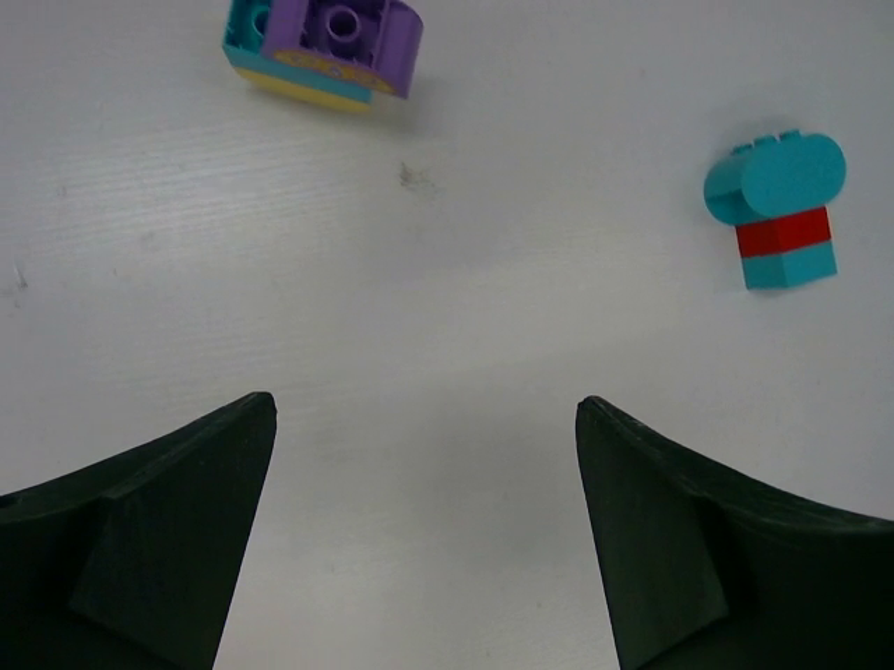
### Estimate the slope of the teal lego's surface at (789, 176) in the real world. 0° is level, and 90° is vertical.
2 degrees

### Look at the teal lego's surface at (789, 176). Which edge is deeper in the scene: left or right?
the right edge

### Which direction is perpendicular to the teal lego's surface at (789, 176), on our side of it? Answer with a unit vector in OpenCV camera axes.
x=0.16, y=0.04, z=-0.99

